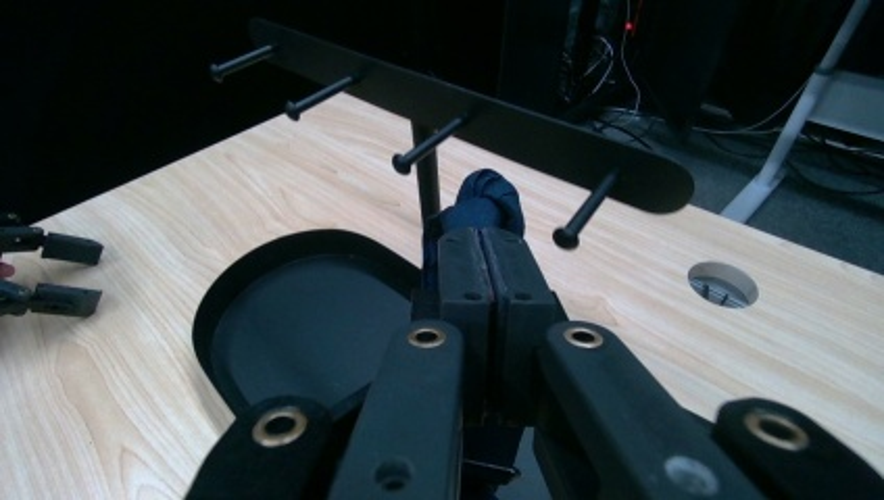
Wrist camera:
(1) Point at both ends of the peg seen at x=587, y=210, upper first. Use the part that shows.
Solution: x=615, y=171 and x=560, y=247
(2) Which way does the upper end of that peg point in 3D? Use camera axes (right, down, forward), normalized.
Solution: x=0.59, y=-0.61, z=0.54
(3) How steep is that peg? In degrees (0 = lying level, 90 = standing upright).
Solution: 2 degrees
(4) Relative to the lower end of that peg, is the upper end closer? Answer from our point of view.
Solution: No
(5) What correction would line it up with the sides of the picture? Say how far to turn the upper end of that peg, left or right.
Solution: Turn it 36 degrees left
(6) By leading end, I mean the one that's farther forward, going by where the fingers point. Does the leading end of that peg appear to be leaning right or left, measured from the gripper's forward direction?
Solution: Right
